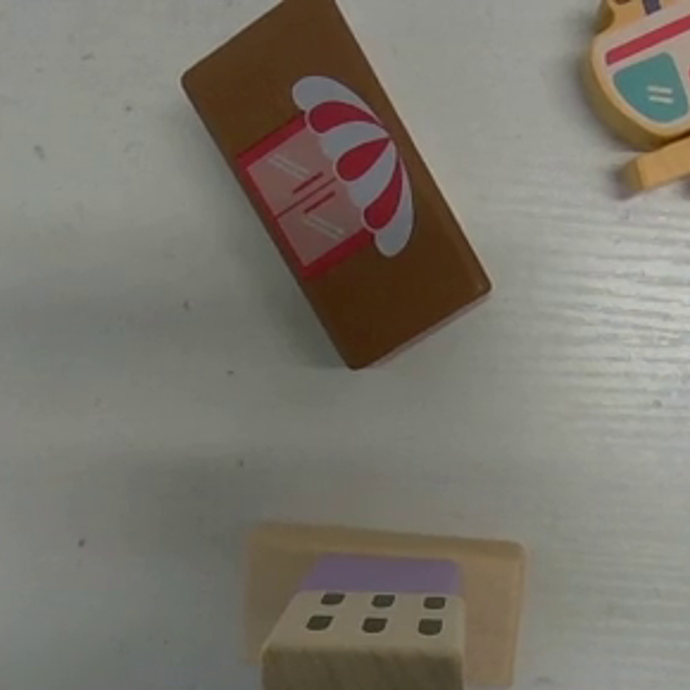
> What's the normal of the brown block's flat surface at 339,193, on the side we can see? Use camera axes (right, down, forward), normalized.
x=-0.15, y=0.00, z=-0.99
